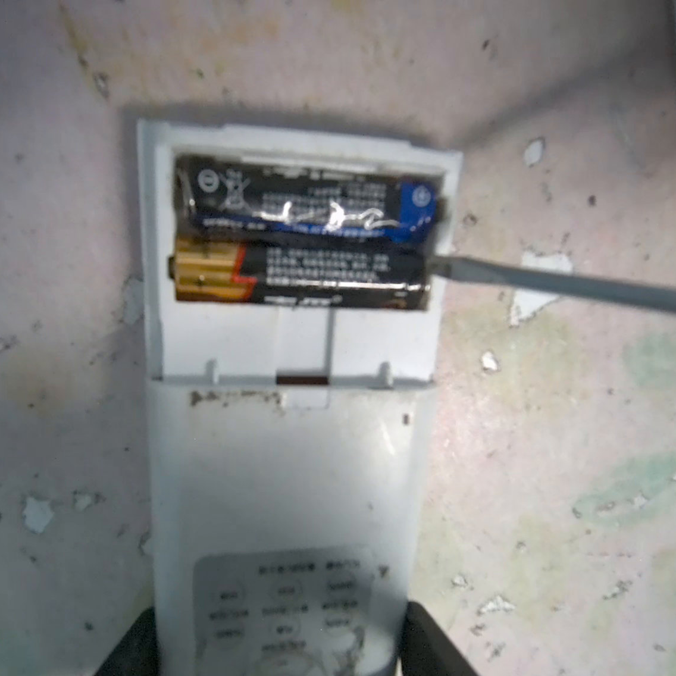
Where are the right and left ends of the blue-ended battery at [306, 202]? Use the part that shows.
[437, 215] and [176, 190]
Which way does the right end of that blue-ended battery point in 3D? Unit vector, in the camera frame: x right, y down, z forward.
x=0.96, y=0.05, z=0.29
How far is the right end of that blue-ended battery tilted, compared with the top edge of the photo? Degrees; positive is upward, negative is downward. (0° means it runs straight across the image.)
-5
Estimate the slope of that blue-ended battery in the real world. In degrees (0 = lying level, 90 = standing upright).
0 degrees
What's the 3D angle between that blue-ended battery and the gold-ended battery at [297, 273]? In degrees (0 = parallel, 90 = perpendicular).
2 degrees
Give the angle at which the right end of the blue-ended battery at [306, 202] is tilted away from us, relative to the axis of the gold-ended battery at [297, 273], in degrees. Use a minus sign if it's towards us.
0
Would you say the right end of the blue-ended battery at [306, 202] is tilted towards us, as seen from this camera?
no
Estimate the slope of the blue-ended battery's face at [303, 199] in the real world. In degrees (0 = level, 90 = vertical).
6 degrees
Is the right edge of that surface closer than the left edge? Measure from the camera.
no
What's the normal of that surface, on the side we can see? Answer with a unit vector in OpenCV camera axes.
x=0.28, y=0.04, z=-0.96
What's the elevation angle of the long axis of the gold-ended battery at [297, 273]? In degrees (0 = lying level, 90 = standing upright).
0 degrees
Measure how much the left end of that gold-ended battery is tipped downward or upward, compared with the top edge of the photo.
up by 2 degrees
